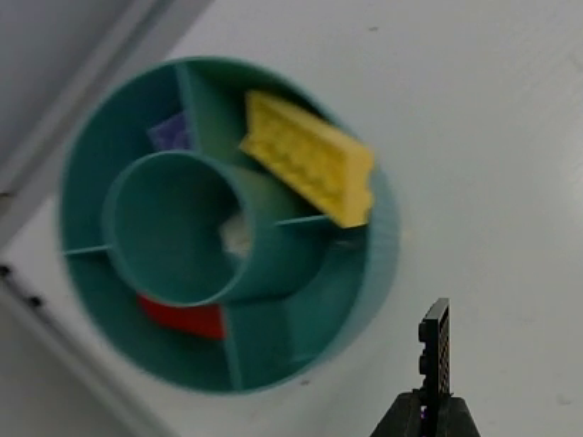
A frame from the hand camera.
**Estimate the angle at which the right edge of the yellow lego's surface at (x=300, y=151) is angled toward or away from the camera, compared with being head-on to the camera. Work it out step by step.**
Normal (right, down, forward): x=-0.90, y=0.20, z=-0.38
Result: 65° toward the camera

